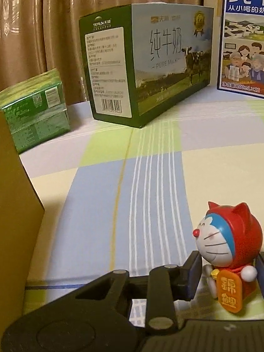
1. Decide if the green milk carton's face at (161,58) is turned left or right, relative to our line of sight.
Right
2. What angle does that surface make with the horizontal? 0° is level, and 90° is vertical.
90°
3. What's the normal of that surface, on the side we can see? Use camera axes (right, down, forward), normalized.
[0.76, 0.25, -0.60]
